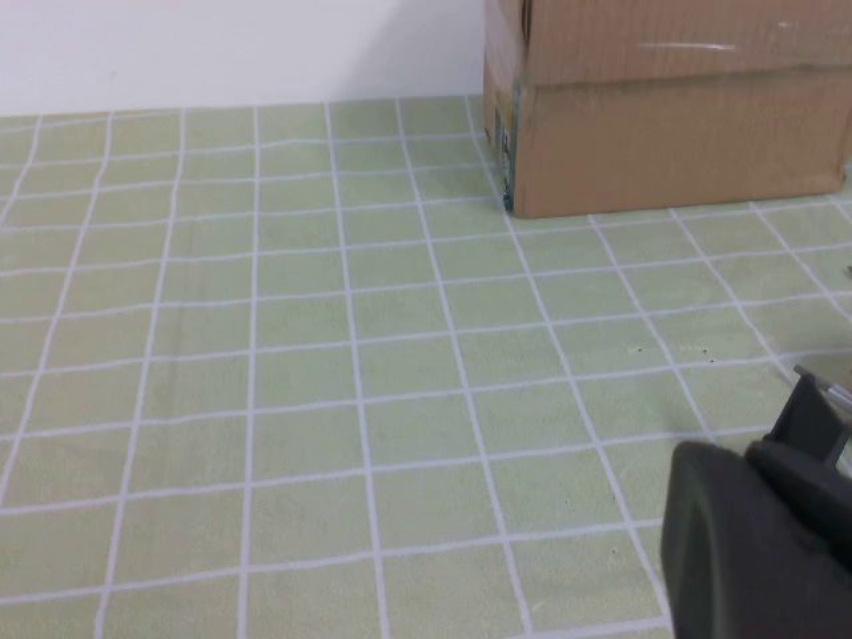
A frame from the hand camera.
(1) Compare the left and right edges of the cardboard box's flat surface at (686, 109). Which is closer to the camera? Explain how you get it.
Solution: Normal (right, down, forward): x=0.10, y=0.69, z=-0.72
Result: left
